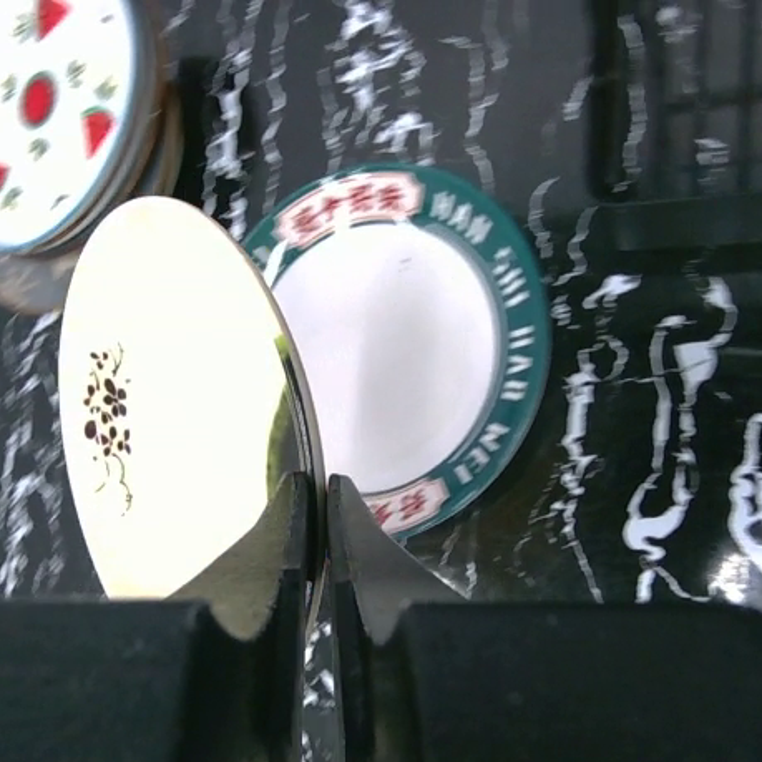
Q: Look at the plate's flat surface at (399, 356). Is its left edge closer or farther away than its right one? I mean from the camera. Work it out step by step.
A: Normal (right, down, forward): x=-0.44, y=-0.16, z=-0.88
Result: Farther away.
